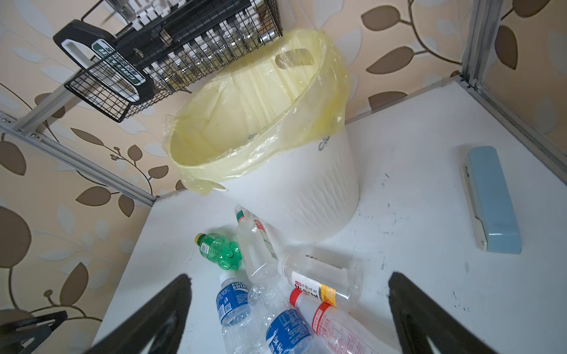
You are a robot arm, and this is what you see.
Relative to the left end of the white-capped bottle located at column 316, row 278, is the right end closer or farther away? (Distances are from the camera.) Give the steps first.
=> Ends: right column 359, row 297; left column 278, row 261
Axis, left to right (right, down, forward): x=0.78, y=0.09, z=-0.61
Result: closer
